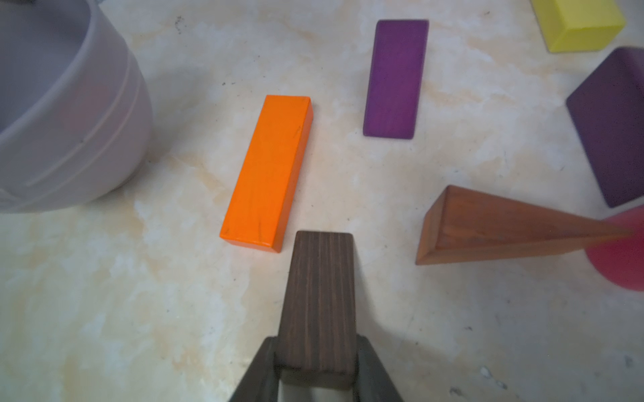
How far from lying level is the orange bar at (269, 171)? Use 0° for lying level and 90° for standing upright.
1°
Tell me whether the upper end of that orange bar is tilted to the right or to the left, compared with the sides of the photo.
right
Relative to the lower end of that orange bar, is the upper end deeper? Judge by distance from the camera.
yep
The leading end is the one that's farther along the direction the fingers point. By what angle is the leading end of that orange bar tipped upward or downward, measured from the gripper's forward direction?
up by 44°
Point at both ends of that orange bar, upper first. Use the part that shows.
(292, 90) and (248, 248)
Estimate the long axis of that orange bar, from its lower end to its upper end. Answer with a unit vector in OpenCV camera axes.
(0.18, -0.91, 0.38)
